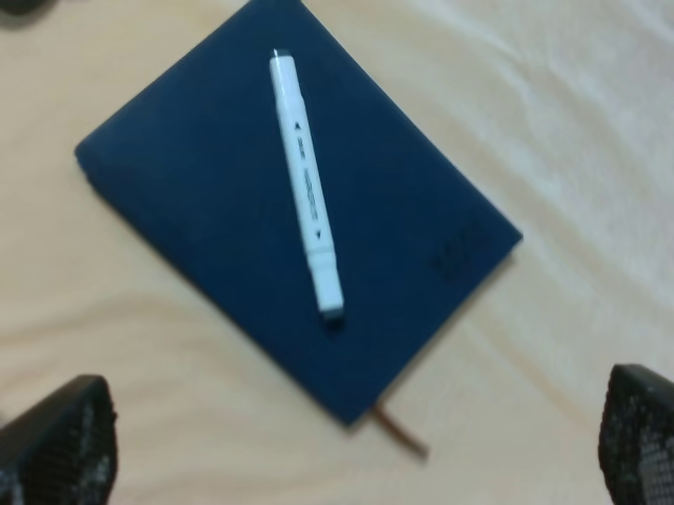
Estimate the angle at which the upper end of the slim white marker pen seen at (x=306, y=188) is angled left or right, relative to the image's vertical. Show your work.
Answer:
Ends: upper (x=278, y=49); lower (x=333, y=320)
Result: left by 12 degrees
